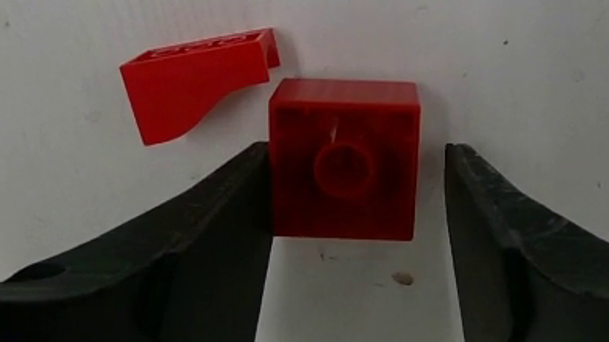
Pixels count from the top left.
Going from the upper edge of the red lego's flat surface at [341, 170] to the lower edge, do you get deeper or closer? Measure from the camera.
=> deeper
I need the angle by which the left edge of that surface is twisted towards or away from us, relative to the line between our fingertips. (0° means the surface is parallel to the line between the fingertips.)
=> 0°
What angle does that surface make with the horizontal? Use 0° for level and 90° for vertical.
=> 2°
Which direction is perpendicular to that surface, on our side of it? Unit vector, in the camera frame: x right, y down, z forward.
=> [-0.13, 0.37, -0.92]
